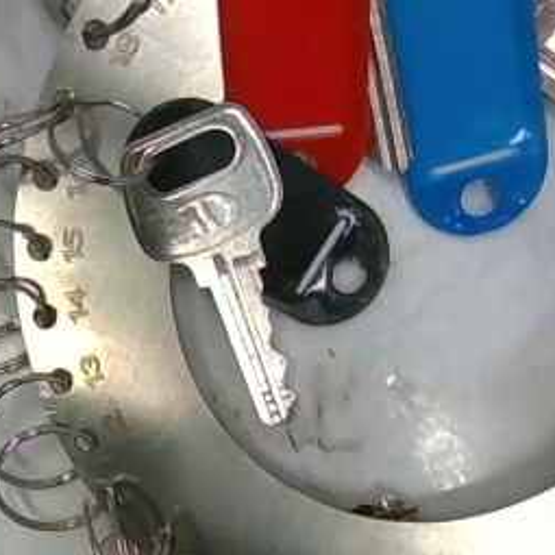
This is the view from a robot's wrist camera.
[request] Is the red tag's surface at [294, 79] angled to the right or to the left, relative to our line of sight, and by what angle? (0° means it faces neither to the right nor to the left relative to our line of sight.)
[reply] 0 degrees
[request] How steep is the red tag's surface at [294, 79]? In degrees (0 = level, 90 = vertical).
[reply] 4 degrees
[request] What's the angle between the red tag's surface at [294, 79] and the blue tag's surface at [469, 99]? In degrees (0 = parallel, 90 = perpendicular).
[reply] 5 degrees
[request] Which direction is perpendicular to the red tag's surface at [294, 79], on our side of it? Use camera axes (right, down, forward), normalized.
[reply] x=-0.02, y=-0.03, z=-1.00
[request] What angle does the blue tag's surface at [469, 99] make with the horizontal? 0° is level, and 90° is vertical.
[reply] 8 degrees
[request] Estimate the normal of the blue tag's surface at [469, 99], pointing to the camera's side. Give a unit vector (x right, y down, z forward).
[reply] x=-0.11, y=-0.02, z=-0.99
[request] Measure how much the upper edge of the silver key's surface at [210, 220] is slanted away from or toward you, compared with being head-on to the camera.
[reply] 7 degrees toward me
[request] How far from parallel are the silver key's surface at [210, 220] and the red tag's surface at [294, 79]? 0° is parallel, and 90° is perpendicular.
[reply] 14 degrees
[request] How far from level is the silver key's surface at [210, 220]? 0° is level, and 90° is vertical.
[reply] 11 degrees
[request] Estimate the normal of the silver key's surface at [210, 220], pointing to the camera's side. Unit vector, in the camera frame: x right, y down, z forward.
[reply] x=0.09, y=0.19, z=-0.98
